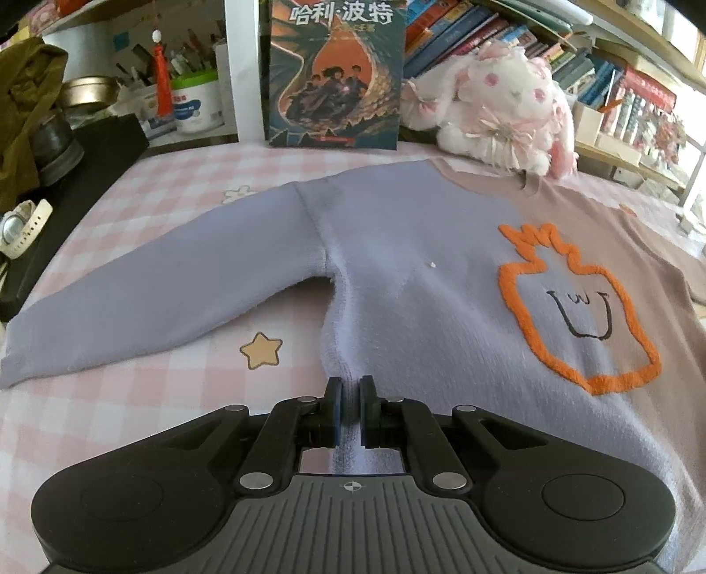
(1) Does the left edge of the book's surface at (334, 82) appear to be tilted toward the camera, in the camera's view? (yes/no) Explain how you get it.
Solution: Normal (right, down, forward): [-0.17, 0.51, -0.84]
Result: No.
